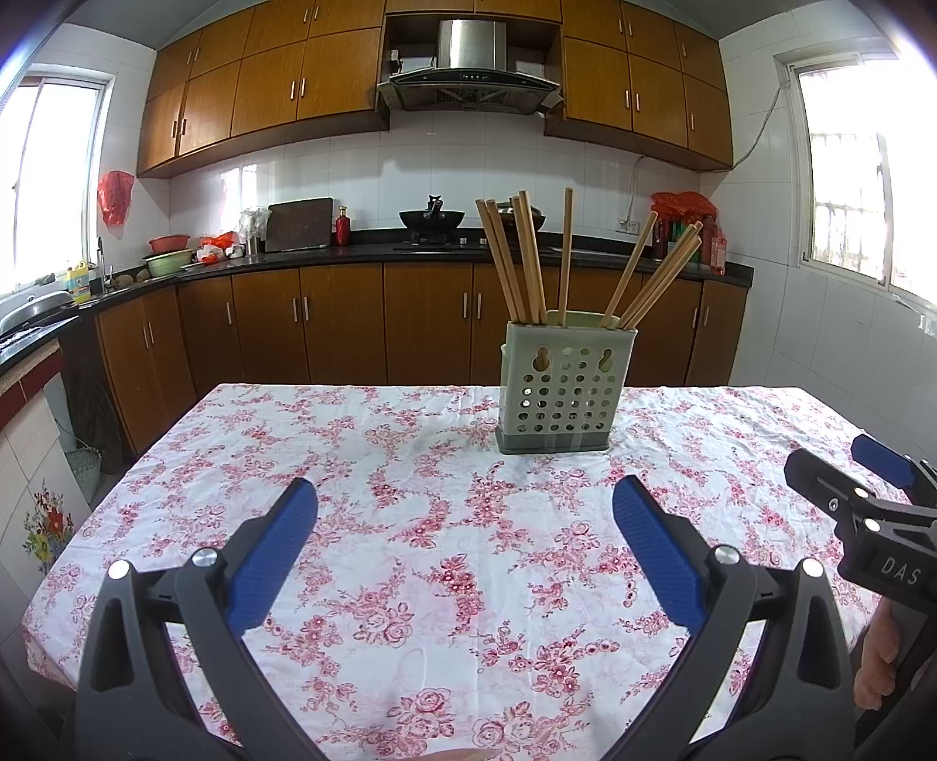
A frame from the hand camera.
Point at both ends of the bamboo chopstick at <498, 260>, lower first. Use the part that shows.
<515, 322> and <480, 198>

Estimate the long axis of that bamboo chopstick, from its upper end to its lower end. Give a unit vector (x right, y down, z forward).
(0.28, 0.67, 0.68)

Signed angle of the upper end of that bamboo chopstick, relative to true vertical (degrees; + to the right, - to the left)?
-18

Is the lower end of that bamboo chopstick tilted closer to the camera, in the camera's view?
nope

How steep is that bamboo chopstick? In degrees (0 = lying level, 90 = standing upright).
61 degrees

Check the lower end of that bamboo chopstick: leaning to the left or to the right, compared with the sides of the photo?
to the right

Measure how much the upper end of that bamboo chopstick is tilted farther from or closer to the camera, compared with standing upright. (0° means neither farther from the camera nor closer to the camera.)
closer to the camera by 24 degrees

